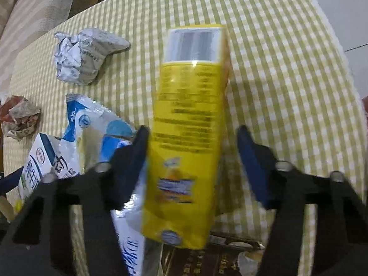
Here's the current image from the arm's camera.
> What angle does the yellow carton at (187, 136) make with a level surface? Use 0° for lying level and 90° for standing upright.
1°
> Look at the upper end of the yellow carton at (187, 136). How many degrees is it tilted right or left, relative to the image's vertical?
7° right
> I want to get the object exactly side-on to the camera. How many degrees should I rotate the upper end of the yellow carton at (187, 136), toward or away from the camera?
turn it 1° toward the camera
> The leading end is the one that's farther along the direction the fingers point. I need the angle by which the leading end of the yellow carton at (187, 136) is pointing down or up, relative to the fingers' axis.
58° up
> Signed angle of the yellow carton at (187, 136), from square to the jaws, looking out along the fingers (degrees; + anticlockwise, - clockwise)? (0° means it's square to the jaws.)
-8
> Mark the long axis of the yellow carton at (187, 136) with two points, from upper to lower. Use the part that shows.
(201, 22) and (173, 247)
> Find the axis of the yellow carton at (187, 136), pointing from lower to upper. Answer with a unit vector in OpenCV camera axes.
x=0.12, y=-0.99, z=0.00
